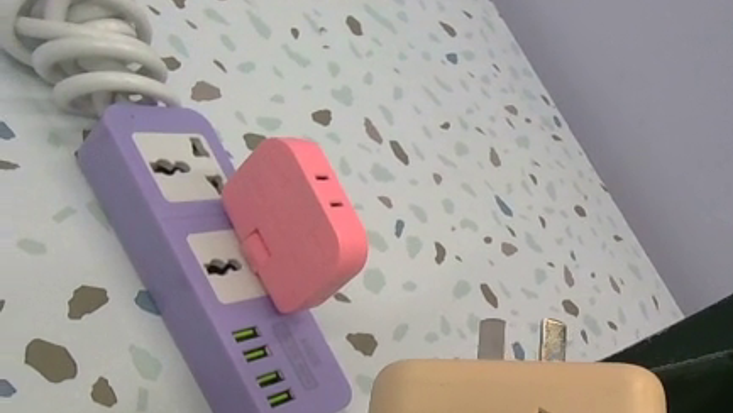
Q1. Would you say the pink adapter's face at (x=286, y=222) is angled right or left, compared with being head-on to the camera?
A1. left

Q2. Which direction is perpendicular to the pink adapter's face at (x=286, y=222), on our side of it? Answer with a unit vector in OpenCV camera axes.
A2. [-0.69, 0.05, -0.72]

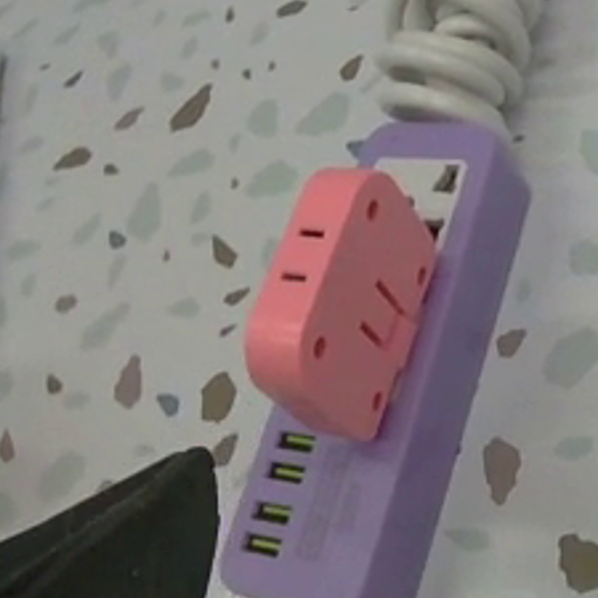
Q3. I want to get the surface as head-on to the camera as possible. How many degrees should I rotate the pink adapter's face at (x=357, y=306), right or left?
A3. turn it left by 58 degrees

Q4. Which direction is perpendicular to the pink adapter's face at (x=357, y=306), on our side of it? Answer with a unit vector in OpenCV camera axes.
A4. [0.82, 0.11, -0.57]

